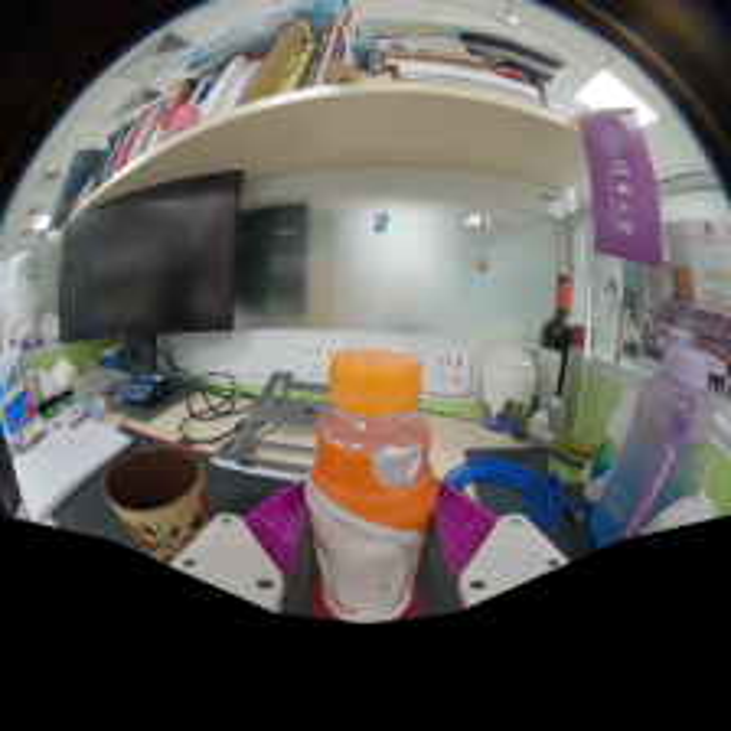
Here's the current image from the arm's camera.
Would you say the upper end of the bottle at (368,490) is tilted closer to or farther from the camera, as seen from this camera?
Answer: Closer to the camera
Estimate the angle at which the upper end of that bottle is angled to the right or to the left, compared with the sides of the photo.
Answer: To the right by 3 degrees
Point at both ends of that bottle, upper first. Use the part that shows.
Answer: (374,351) and (361,621)
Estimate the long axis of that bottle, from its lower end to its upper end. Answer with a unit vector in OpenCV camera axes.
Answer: [0.04, -0.99, -0.12]
